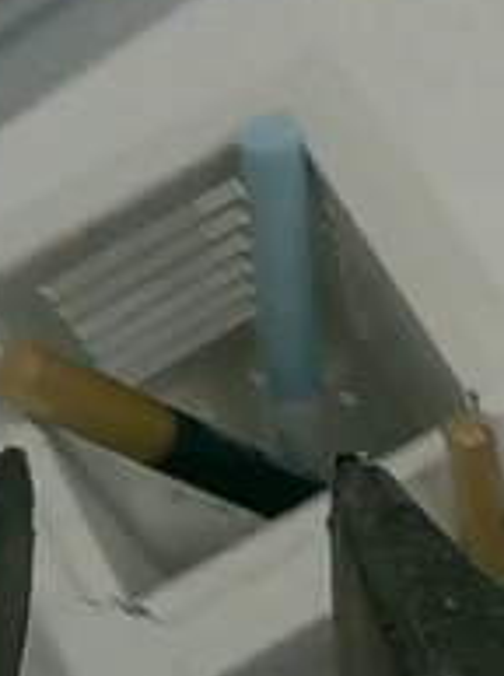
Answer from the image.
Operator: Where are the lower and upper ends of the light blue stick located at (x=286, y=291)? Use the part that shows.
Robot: (x=299, y=468) and (x=273, y=113)
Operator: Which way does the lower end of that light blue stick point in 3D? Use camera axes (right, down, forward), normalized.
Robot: x=0.07, y=0.79, z=0.60
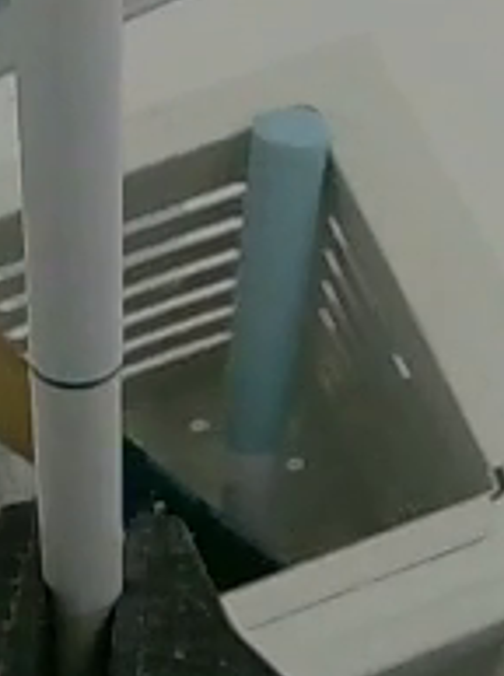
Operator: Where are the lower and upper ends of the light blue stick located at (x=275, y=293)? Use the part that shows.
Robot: (x=252, y=477) and (x=299, y=106)
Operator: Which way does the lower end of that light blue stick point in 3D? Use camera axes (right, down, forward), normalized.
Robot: x=-0.10, y=0.81, z=0.58
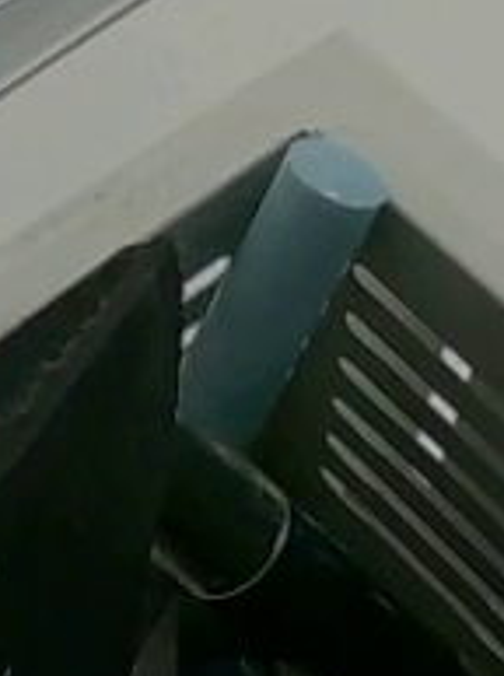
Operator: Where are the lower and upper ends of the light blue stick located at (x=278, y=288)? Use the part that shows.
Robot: (x=205, y=434) and (x=348, y=147)
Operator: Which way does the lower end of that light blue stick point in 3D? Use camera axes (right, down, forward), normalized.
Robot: x=-0.36, y=0.72, z=0.60
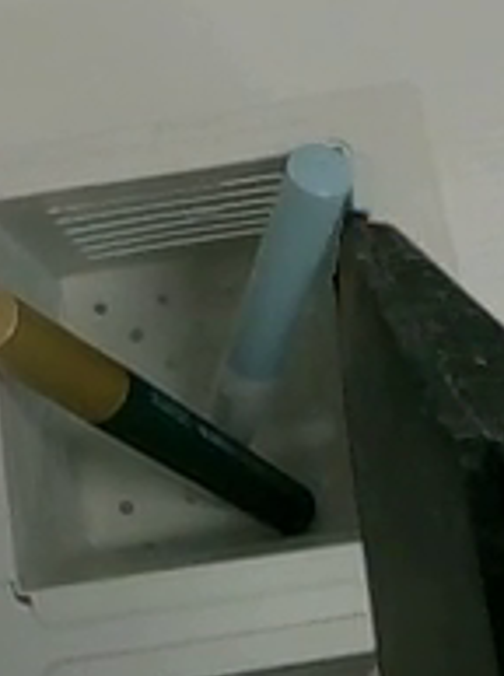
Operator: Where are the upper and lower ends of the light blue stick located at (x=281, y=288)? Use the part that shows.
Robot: (x=332, y=145) and (x=228, y=433)
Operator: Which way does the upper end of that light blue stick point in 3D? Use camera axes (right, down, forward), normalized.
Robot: x=0.20, y=-0.56, z=-0.80
